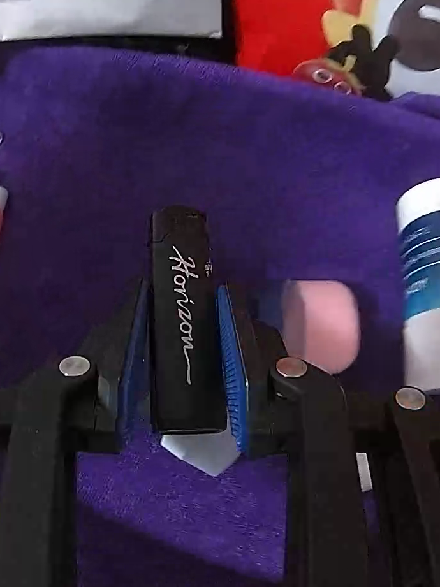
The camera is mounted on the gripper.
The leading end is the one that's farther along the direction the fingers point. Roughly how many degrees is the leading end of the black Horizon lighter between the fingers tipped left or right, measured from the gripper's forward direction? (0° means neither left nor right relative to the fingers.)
4 degrees left

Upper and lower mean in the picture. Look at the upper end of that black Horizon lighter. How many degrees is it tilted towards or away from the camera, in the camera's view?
27 degrees away from the camera

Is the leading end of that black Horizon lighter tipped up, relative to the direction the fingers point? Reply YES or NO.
YES

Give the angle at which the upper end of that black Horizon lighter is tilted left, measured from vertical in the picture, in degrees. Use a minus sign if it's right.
4

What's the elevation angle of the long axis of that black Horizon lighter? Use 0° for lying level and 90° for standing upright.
11 degrees

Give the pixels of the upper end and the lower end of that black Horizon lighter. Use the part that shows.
(175, 206) and (192, 434)

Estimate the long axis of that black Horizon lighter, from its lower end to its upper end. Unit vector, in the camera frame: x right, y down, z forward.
(-0.12, -0.87, 0.47)

